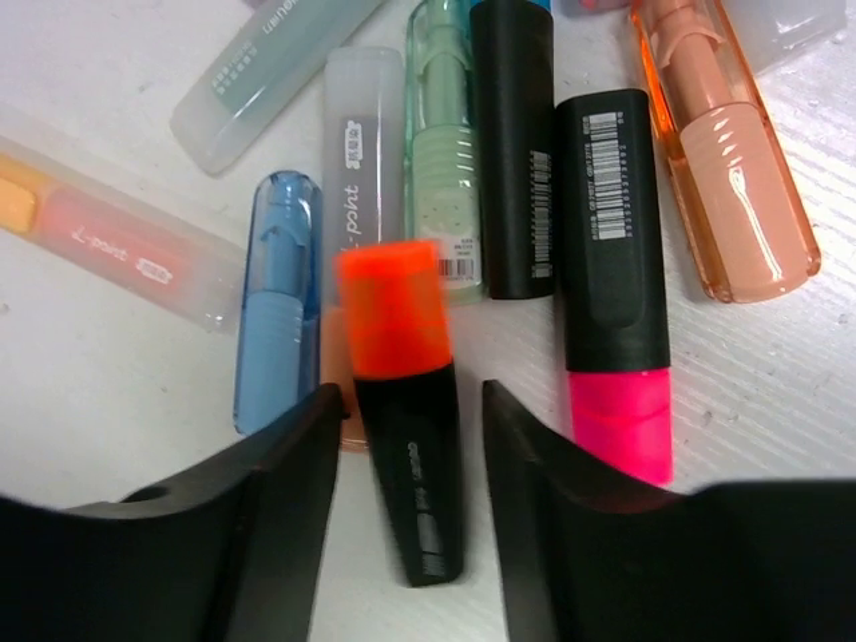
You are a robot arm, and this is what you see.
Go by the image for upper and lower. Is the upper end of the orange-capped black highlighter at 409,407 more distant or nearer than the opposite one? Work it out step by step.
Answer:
Ends: upper 384,244; lower 436,583
Axis, lower to upper (right, down, forward): (-0.13, -0.97, -0.20)
Result: nearer
